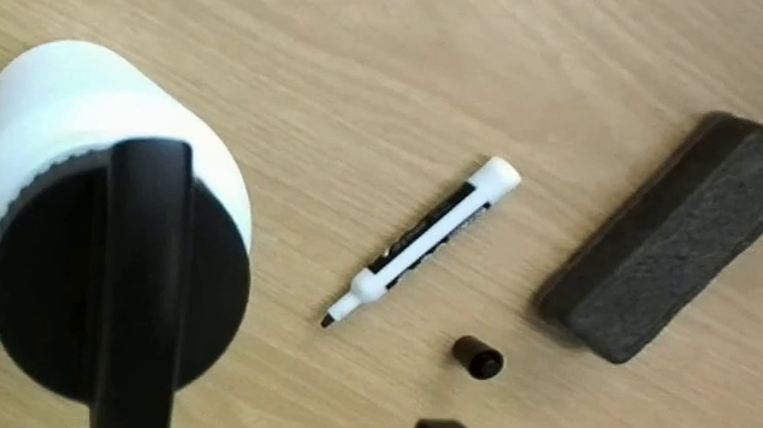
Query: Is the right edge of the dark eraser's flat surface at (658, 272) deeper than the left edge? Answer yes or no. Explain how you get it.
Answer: Normal (right, down, forward): (0.34, 0.25, -0.91)
Result: yes
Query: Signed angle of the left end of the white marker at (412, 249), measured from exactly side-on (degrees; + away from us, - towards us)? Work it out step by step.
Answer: Ends: left (322, 325); right (511, 166)
Axis, right to left (right, down, forward): (-0.73, 0.68, -0.04)
Result: -2
